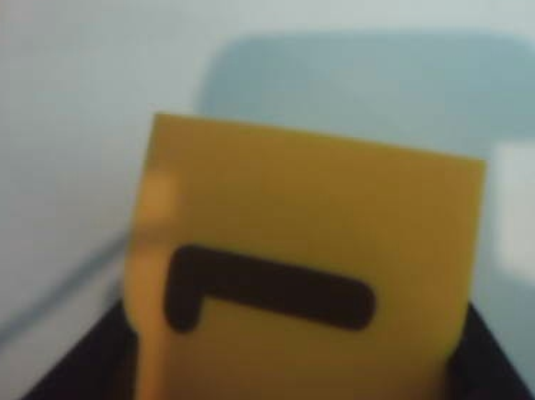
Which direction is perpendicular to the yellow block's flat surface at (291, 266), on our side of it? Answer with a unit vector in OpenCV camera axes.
[-0.26, -0.03, -0.96]

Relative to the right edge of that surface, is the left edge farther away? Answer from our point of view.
Yes

